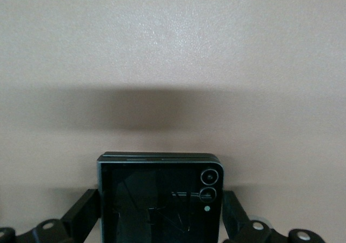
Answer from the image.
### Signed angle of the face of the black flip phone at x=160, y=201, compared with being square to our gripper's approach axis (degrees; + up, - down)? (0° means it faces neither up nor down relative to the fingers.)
-5

